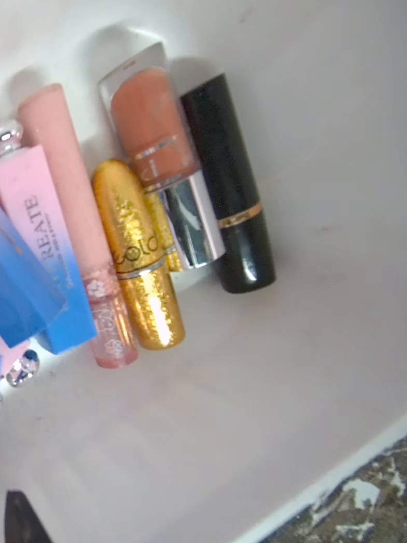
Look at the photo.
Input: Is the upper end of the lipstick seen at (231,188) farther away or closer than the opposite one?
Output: closer
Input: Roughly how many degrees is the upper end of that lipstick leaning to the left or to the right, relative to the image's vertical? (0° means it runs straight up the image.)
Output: 16° left
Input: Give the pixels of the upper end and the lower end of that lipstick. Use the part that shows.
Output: (202,84) and (260,289)
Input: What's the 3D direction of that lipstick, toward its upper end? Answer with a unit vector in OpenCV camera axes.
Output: x=-0.27, y=-0.88, z=-0.38
